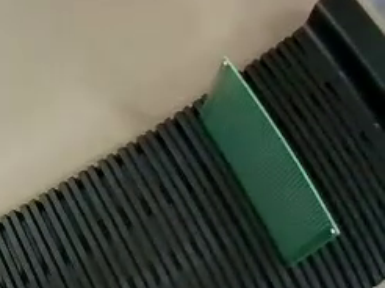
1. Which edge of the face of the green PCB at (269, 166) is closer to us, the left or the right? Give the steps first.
Normal (right, down, forward): [-0.82, 0.43, -0.37]
Result: Right.
